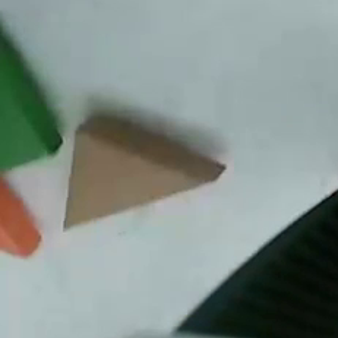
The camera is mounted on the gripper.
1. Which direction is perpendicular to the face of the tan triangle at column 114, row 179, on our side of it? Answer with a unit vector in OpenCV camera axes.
x=-0.43, y=0.58, z=-0.69
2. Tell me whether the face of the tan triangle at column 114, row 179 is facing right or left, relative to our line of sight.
left
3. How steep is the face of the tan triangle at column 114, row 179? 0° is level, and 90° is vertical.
2°
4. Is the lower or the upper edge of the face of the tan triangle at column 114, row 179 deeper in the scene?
the lower edge
